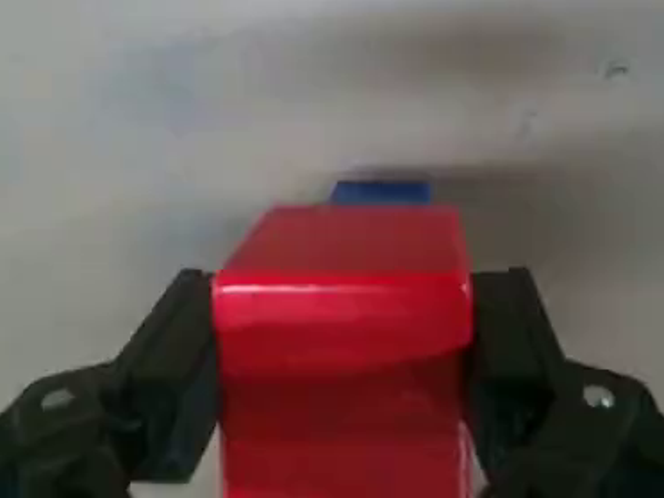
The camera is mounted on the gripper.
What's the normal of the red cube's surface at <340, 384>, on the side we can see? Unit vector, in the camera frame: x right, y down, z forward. (-0.14, 0.36, -0.92)
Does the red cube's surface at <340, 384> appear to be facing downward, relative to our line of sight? yep
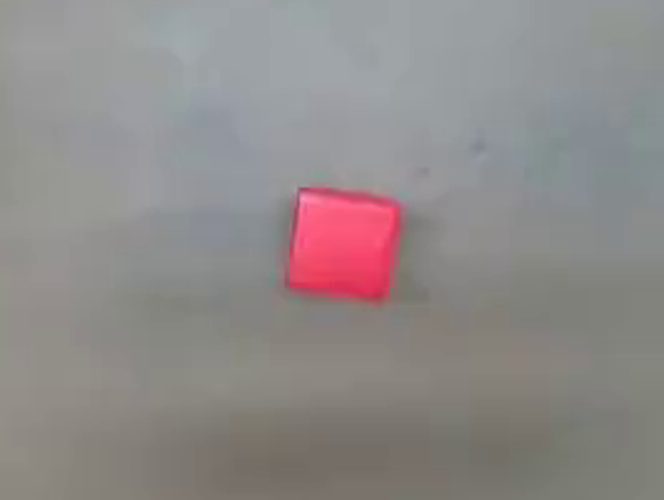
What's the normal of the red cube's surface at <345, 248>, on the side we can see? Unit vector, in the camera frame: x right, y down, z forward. (-0.03, 0.20, -0.98)
